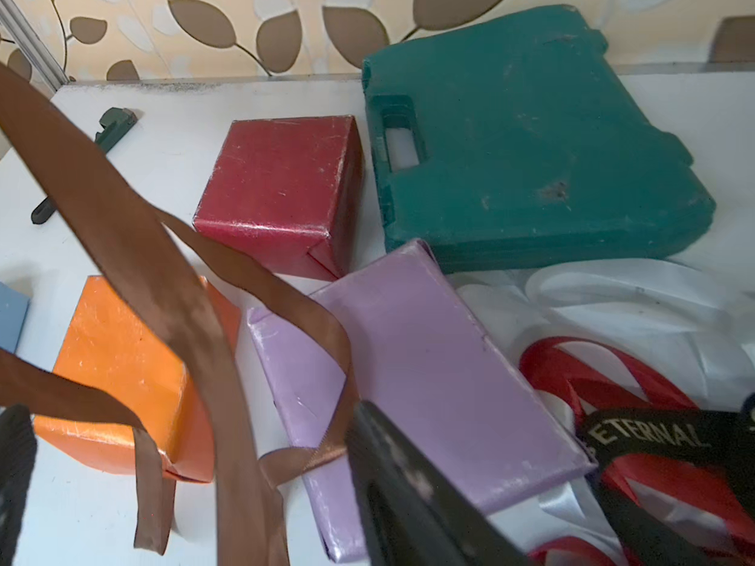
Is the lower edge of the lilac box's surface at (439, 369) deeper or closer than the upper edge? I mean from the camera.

closer

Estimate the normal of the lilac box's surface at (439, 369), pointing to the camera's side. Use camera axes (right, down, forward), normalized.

x=-0.02, y=-0.46, z=-0.89

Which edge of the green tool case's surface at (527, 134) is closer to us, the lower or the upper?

lower

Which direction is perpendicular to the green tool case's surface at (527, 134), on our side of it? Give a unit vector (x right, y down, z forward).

x=-0.06, y=-0.46, z=-0.89

